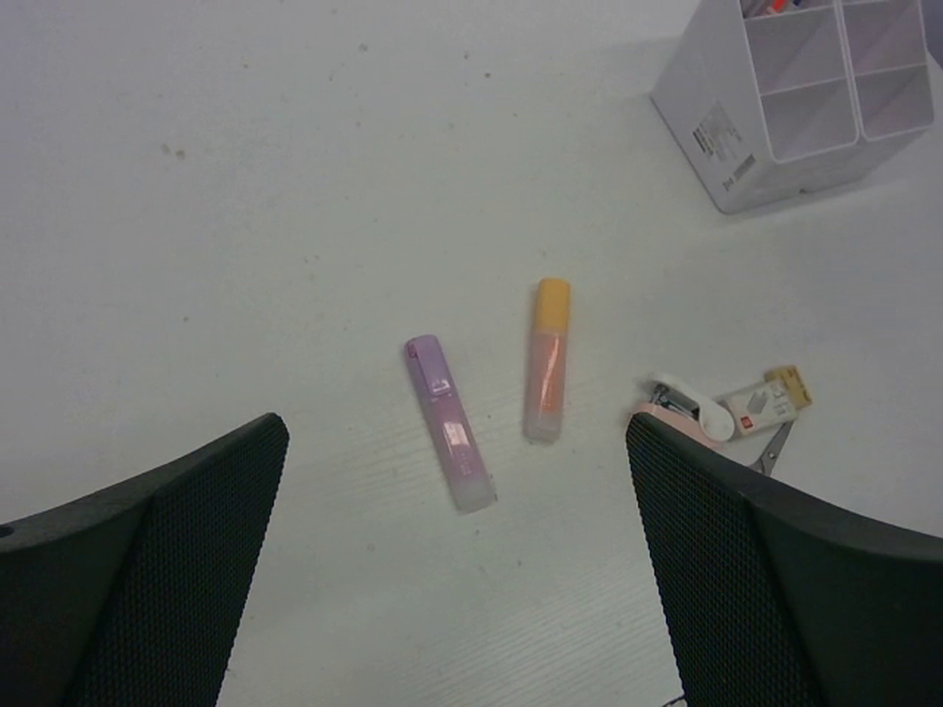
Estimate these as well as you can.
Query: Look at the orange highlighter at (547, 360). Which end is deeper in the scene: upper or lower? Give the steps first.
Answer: Ends: upper (552, 279); lower (542, 440)
Axis, lower to upper (right, down, forward): x=0.10, y=-0.94, z=0.32
Result: The upper end.
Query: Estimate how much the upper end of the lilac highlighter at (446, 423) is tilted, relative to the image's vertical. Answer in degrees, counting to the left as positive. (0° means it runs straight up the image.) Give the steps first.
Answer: Ends: upper (417, 337); lower (477, 510)
Result: 19
